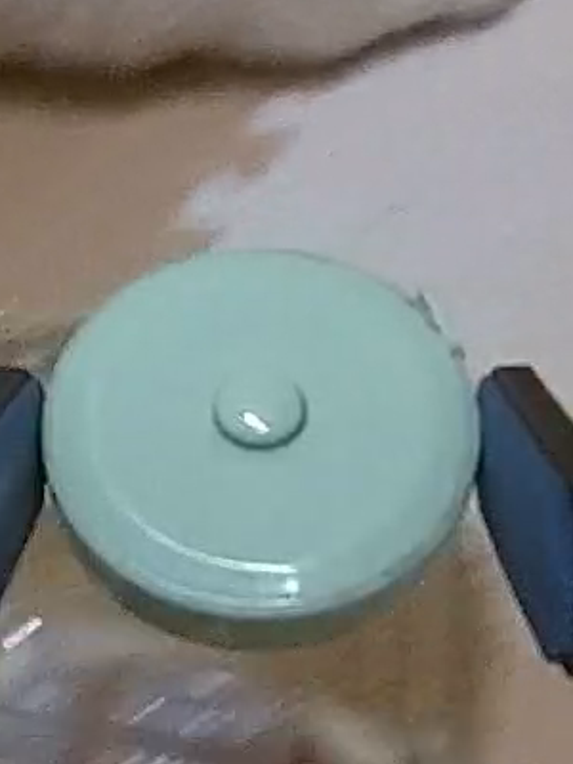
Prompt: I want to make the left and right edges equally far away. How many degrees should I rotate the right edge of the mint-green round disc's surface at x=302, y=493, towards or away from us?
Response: turn it away from us by 2°

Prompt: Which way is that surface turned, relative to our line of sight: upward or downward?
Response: up

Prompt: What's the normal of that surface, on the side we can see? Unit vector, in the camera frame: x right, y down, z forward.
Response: (-0.04, -0.43, -0.90)

